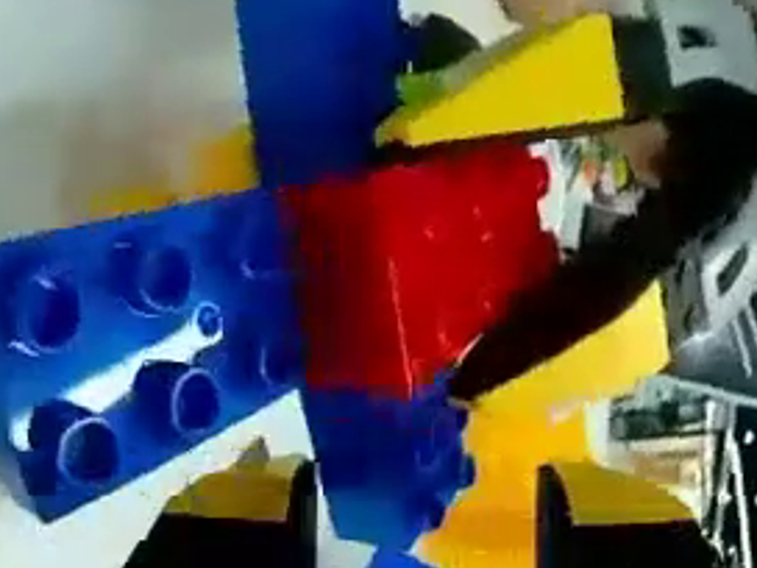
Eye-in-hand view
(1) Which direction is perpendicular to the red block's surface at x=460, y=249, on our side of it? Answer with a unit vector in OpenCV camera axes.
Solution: [0.75, -0.02, -0.66]
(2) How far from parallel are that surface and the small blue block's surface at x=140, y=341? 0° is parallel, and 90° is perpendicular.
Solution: 6°
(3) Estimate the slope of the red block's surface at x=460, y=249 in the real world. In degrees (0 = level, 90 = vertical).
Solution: 15°
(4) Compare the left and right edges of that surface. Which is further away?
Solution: The right edge
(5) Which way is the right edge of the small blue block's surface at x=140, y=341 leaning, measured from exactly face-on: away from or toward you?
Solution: Away
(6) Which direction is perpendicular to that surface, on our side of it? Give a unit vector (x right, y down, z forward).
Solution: [0.81, 0.03, -0.58]
